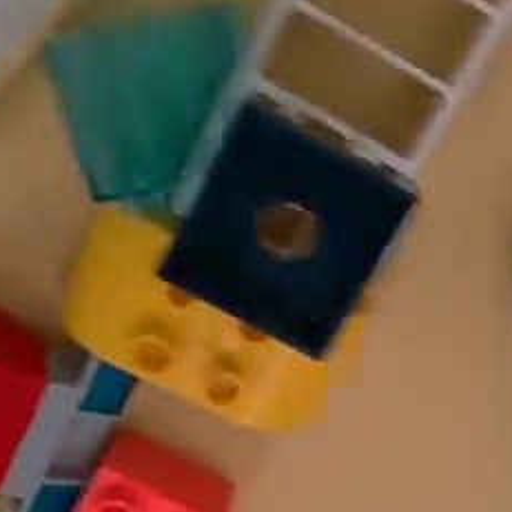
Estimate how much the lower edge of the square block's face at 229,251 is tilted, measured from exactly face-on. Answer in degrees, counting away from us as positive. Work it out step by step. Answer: Normal (right, down, forward): [-0.11, 0.25, -0.96]
Result: 15
